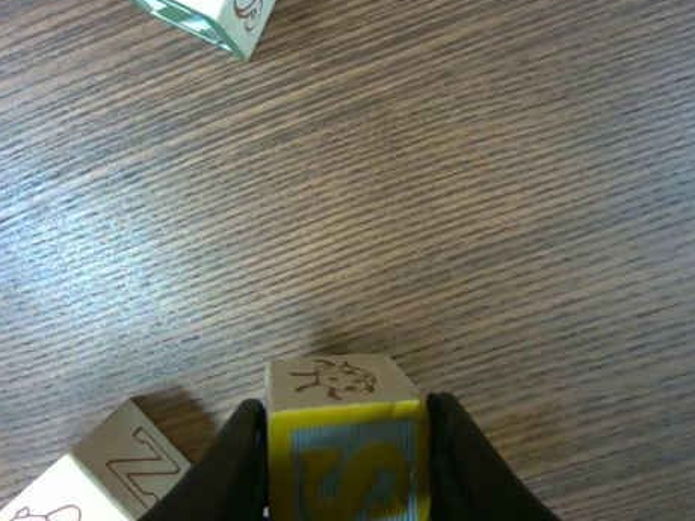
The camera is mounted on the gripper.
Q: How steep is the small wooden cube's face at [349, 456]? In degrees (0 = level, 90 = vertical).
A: 12°.
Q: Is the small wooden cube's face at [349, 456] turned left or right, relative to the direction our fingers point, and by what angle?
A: Right by 8°.
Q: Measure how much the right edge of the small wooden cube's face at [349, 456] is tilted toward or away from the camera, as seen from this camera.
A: Away by 8°.
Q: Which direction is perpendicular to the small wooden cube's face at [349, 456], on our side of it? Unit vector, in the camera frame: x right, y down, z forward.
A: x=0.12, y=-0.02, z=-0.99
